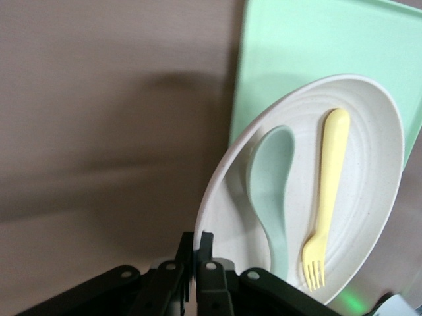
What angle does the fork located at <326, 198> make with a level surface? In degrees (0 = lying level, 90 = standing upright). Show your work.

Ends: upper <342, 108>; lower <308, 290>
Axis, lower to upper (right, down, forward): (0.03, -0.96, -0.29)
Up: (0.45, 0.36, -0.82)
Result: 5 degrees

